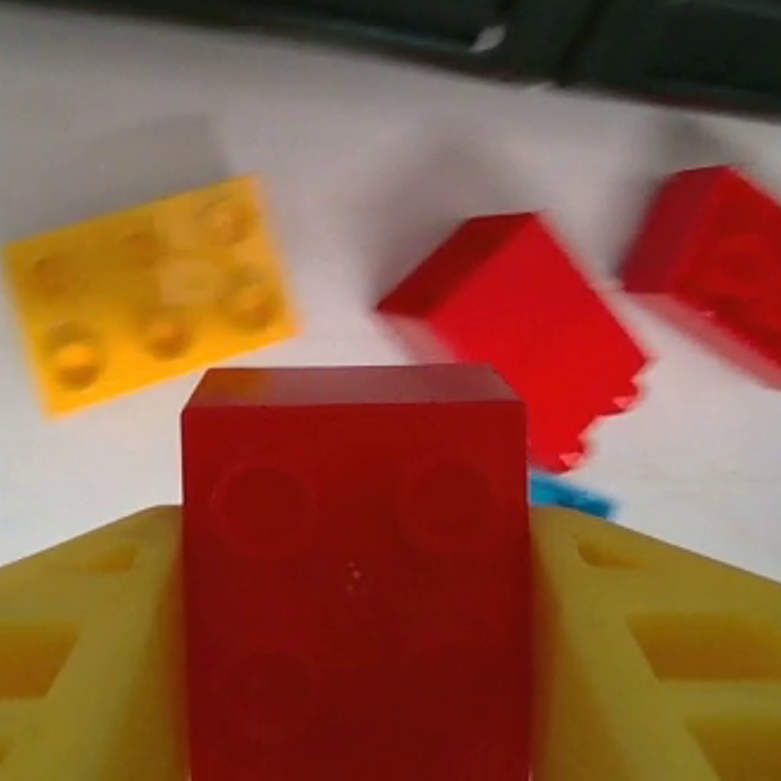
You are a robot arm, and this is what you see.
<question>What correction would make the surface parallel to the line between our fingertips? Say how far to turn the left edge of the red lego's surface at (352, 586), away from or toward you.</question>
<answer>Turn it away from me by 4°.</answer>
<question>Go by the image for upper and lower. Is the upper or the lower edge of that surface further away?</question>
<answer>Lower.</answer>
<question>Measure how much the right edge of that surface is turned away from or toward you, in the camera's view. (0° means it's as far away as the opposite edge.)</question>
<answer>Away by 4°.</answer>
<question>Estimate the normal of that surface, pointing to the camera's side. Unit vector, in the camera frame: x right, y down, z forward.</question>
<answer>x=0.10, y=0.20, z=-0.97</answer>
